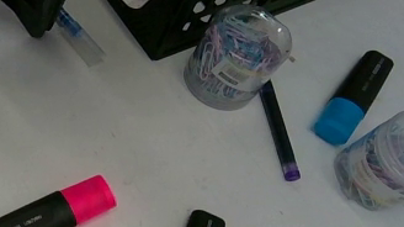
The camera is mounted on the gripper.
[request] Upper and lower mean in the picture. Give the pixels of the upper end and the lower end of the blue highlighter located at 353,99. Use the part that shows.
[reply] 385,54 and 325,141
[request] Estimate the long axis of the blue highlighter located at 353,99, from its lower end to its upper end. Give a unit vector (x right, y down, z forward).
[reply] [0.46, -0.57, 0.68]
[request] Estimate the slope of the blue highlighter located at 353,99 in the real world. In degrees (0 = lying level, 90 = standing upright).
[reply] 1°.
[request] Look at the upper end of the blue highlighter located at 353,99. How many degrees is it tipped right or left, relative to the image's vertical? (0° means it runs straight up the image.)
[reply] Right by 34°.
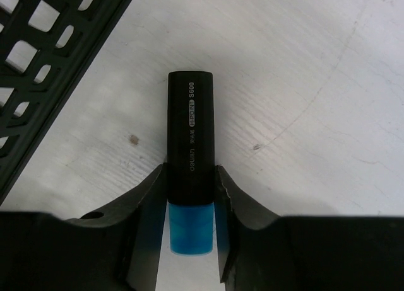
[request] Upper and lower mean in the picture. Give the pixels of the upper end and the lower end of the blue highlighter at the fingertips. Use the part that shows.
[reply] 191,71 and 189,255
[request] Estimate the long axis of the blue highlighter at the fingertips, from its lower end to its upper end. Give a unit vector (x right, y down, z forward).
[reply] [0.02, -0.99, -0.11]
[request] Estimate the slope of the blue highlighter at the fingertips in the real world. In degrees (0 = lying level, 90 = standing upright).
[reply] 5°.
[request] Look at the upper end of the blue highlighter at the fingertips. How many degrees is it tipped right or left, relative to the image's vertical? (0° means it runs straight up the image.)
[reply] Right by 1°.
